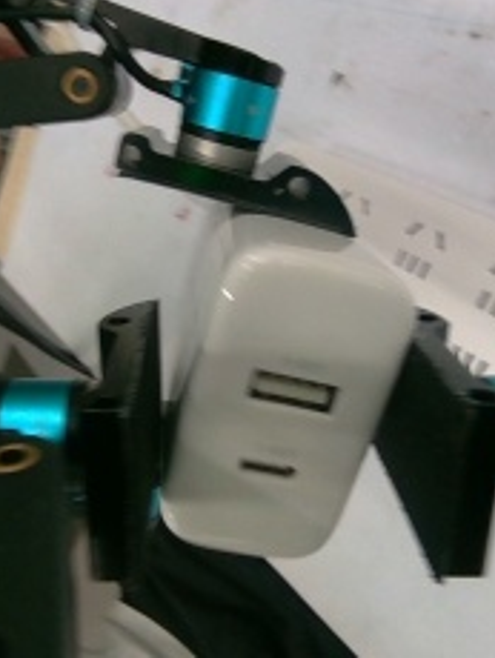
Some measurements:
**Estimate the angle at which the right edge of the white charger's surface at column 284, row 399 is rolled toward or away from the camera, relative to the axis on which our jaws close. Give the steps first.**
Normal (right, down, forward): [0.11, 0.34, -0.94]
Line between the fingertips: [1.00, 0.00, 0.08]
Result: away by 2 degrees

